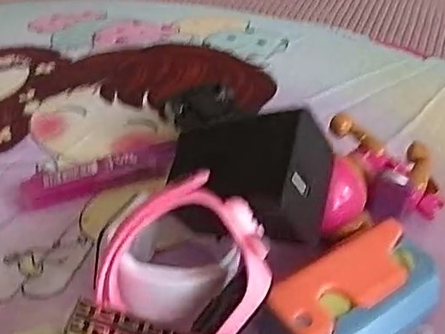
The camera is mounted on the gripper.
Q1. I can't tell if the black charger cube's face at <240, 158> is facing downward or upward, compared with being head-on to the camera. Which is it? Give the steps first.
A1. Normal (right, down, forward): [-0.53, -0.56, -0.64]
Result: up

